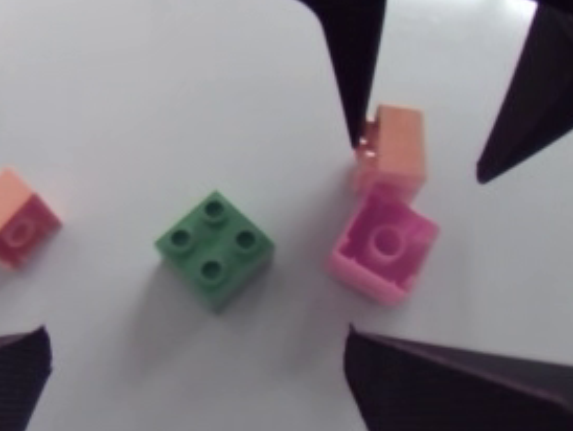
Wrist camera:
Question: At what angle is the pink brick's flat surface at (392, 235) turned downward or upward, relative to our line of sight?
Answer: 15° upward

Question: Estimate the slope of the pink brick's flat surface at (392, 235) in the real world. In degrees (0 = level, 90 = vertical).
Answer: 9°

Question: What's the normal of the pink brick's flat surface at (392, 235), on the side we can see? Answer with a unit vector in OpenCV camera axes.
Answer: x=-0.02, y=-0.30, z=-0.96

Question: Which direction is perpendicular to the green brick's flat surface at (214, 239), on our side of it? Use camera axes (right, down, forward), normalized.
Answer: x=0.08, y=-0.42, z=-0.90

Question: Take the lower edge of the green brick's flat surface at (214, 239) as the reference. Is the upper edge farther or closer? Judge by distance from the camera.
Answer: farther

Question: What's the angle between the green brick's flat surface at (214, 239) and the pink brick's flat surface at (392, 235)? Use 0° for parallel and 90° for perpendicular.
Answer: 10°

